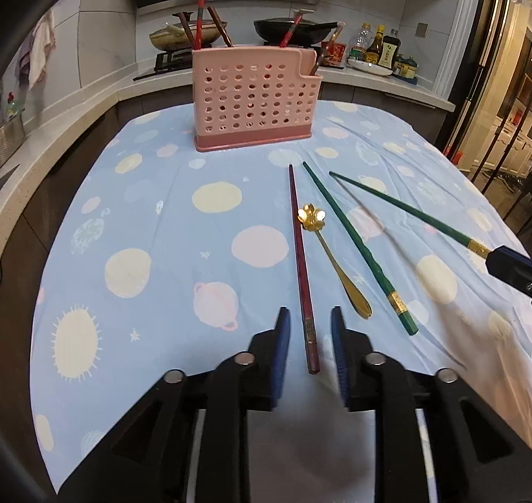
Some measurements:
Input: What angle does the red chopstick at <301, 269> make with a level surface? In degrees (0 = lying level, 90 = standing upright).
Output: 1°
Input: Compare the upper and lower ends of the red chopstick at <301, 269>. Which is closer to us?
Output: Lower
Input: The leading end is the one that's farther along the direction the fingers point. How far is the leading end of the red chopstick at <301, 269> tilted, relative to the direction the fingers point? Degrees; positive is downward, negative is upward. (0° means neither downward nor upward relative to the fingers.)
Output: -37
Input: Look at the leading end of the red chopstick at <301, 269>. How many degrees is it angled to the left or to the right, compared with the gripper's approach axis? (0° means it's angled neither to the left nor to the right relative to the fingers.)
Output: 8° left
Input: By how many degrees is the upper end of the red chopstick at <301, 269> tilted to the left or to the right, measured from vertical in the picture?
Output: 7° left
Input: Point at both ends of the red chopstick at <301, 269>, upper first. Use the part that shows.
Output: <290, 164> and <315, 373>
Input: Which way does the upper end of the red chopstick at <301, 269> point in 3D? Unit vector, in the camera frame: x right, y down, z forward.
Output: [0.00, -0.78, 0.62]
